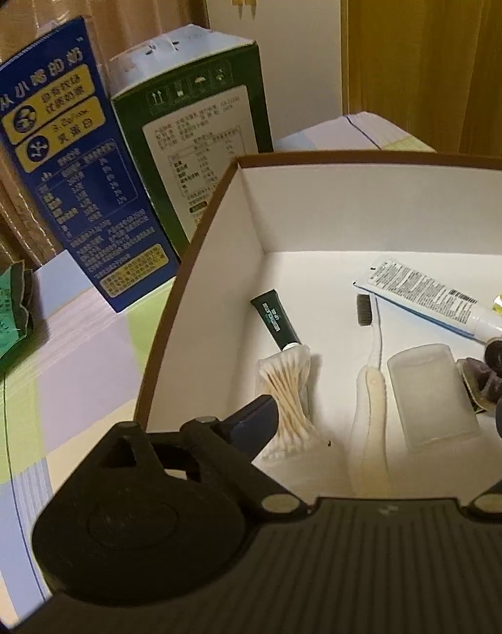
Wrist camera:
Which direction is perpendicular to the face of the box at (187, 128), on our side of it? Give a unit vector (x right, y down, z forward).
(0.41, 0.69, -0.60)
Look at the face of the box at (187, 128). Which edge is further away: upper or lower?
the lower edge
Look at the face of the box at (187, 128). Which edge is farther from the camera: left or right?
the right edge
